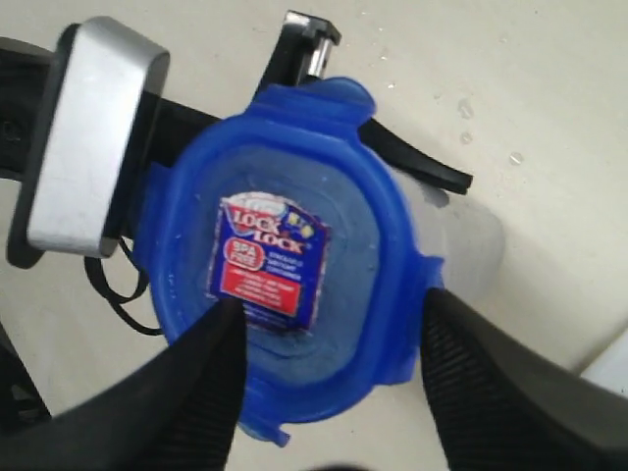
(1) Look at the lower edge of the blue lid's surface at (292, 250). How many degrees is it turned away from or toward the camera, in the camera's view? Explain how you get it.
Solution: Normal (right, down, forward): x=-0.45, y=0.02, z=-0.89
Result: away from the camera by 3 degrees
